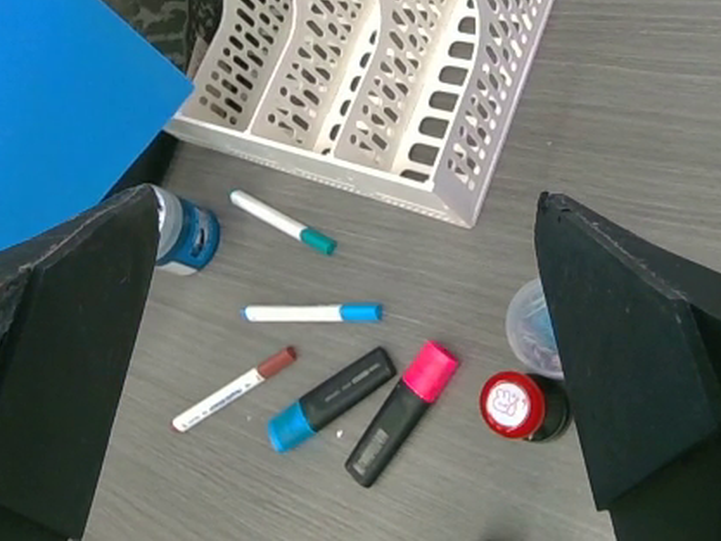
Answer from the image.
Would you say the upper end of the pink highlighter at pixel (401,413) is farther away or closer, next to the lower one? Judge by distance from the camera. closer
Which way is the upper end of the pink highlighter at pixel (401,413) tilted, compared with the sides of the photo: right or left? right
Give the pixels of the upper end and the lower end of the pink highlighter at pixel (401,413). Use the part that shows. (445,350) and (355,480)
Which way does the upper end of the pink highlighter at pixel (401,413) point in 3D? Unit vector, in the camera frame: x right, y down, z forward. x=0.57, y=-0.81, z=-0.16
